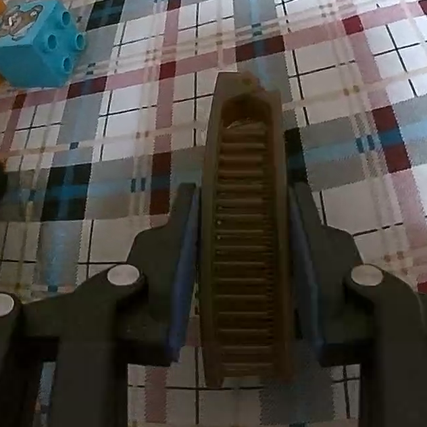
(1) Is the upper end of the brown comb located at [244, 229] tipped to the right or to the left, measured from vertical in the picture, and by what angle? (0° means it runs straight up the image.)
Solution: To the left by 1 deg.
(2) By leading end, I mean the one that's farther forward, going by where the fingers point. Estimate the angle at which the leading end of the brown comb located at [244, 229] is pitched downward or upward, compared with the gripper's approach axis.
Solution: Upward by 39 deg.
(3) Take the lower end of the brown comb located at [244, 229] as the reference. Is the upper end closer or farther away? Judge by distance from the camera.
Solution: Farther away.
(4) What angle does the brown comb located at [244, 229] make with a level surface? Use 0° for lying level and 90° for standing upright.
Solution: 3 deg.
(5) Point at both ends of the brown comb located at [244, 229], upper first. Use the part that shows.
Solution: [240, 72] and [248, 384]
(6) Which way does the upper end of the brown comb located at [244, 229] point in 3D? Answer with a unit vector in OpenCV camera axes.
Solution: [0.01, -0.94, 0.33]
